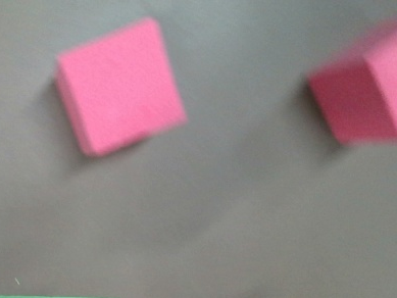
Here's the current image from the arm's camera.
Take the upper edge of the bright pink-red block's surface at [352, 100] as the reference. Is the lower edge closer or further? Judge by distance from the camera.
further

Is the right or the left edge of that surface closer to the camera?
the right edge

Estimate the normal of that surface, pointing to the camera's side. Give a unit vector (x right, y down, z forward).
[-0.76, 0.55, -0.34]

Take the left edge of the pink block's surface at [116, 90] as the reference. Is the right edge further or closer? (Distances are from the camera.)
further

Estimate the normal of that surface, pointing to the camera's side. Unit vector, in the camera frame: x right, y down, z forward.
[0.37, 0.03, -0.93]

